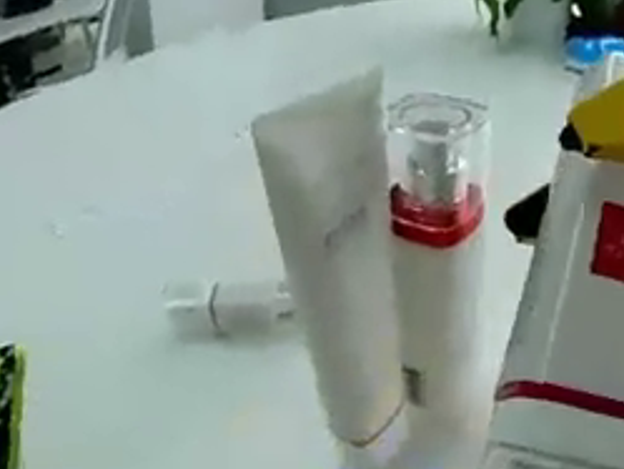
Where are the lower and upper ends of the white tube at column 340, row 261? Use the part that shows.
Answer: column 378, row 442 and column 318, row 76
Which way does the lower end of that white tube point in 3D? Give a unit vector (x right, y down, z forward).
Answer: x=0.16, y=0.86, z=0.49
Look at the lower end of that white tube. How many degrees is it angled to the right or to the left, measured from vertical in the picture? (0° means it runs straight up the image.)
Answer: 9 degrees right
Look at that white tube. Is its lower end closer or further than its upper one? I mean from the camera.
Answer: further
